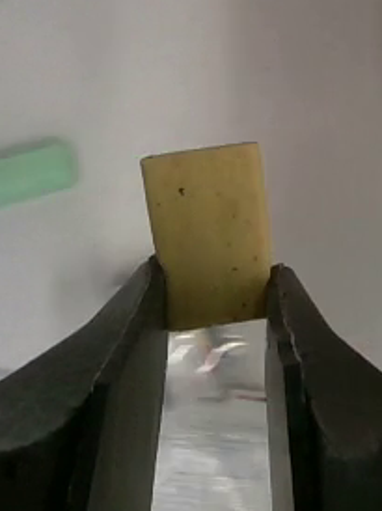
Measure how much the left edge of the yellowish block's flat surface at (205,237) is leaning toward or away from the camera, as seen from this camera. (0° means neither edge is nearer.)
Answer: Toward the camera by 3°.
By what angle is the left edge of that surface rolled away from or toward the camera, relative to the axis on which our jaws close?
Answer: Toward the camera by 6°.
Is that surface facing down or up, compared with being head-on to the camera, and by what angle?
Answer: Down by 7°.
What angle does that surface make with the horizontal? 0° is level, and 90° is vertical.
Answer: 11°.
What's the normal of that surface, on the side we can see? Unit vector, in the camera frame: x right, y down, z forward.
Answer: x=0.03, y=0.15, z=-0.99
